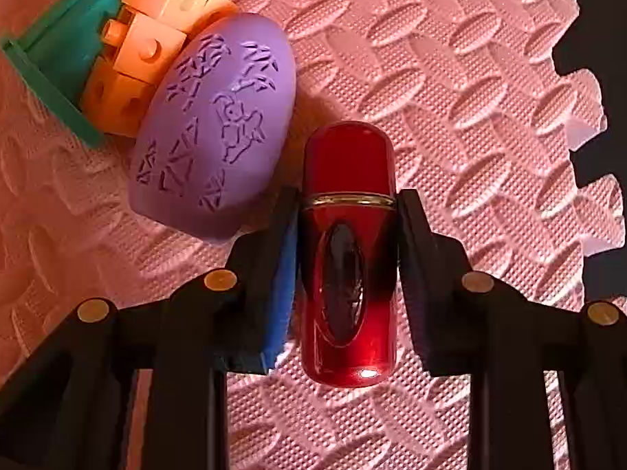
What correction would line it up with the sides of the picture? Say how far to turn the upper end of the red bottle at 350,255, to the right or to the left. 0°
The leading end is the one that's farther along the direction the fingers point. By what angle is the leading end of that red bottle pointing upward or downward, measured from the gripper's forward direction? up by 50°
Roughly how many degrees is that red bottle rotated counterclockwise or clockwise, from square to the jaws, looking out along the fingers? 0°
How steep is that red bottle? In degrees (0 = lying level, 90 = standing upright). 3°
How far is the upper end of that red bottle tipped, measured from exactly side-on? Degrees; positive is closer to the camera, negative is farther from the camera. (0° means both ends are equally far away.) -3
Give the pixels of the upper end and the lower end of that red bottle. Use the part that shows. 351,121 and 349,387
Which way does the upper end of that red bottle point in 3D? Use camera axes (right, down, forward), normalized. x=0.03, y=-1.00, z=0.09
